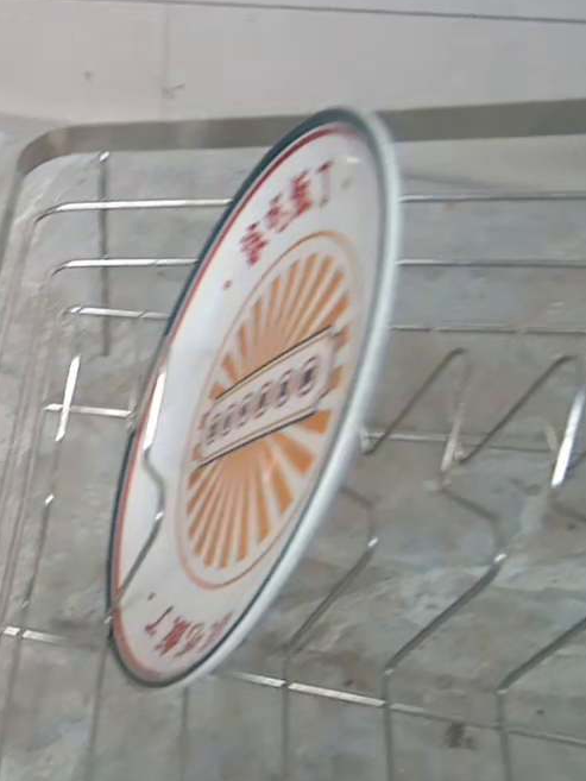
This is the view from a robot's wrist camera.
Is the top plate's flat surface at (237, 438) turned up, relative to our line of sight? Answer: yes
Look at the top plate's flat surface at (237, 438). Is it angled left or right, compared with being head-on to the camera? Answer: left
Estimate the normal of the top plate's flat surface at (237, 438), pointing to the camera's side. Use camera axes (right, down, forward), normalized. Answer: (-0.86, -0.36, -0.36)
